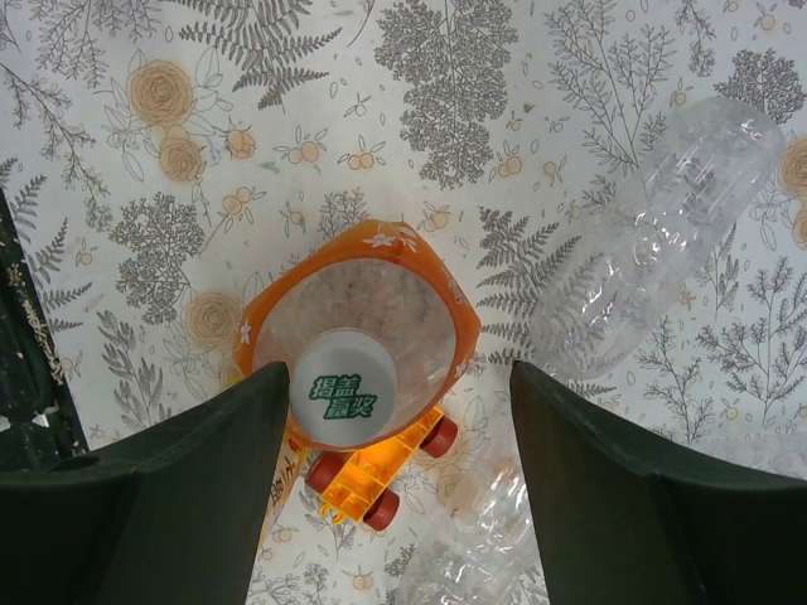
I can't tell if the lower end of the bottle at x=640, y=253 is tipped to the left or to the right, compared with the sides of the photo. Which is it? left
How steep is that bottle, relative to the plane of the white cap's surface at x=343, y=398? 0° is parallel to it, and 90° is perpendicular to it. 2°
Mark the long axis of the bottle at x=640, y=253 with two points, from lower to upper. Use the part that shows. x=546, y=371 and x=756, y=109
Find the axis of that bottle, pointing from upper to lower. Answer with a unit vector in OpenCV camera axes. x=-0.60, y=0.79, z=0.08
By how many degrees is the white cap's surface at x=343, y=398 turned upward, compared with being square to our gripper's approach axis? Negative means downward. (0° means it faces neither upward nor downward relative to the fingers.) 43
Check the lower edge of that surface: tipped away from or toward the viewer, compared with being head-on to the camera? away
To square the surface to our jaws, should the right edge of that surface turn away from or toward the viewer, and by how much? turn it toward the viewer by 3°
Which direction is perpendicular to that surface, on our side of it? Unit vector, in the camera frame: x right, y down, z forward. x=0.05, y=0.11, z=-0.99
